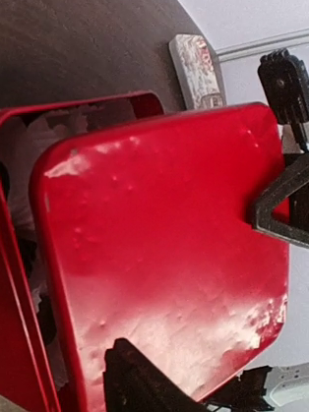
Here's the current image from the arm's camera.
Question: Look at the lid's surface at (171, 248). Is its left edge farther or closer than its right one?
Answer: Closer

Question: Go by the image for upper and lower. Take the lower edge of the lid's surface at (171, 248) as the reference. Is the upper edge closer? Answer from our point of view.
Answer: Yep

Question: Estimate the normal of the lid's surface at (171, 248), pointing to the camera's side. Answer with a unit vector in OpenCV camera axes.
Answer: [0.62, 0.11, -0.78]

